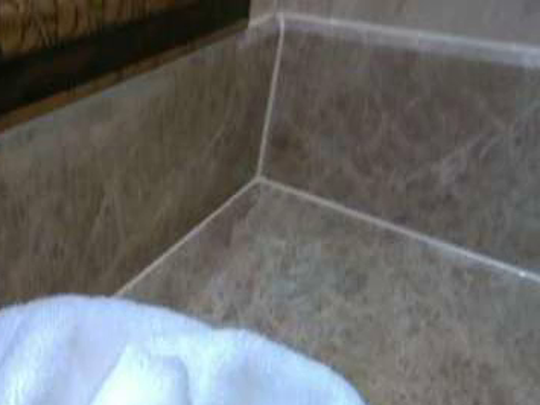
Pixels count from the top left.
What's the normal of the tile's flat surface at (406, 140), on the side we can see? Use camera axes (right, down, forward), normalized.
[-0.36, 0.23, -0.91]

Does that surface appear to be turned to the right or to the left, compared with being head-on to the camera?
left

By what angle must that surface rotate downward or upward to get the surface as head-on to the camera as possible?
turn it up by 10°

